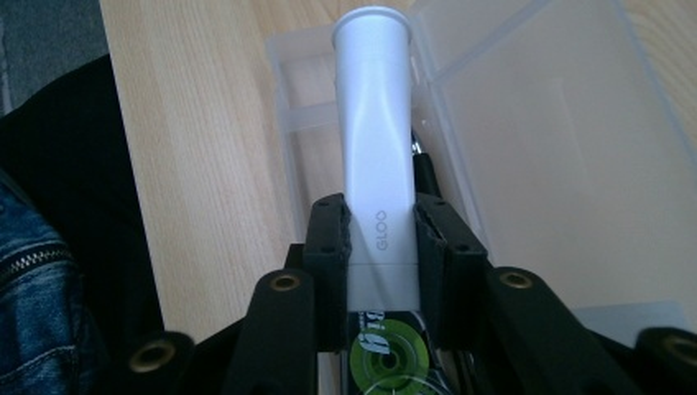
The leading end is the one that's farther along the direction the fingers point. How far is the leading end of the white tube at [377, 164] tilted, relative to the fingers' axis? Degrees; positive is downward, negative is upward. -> -63
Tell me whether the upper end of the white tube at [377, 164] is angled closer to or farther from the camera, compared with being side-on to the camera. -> Farther from the camera
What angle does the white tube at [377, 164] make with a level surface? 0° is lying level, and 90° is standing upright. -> 5°
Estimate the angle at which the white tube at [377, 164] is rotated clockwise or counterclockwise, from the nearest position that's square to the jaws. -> 3° counterclockwise
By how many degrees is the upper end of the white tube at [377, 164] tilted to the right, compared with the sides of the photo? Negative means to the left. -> -3
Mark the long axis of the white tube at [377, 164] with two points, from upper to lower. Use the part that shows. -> [368, 7] and [386, 311]
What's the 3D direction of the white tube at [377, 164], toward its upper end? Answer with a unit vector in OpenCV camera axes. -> (-0.04, -0.98, 0.17)
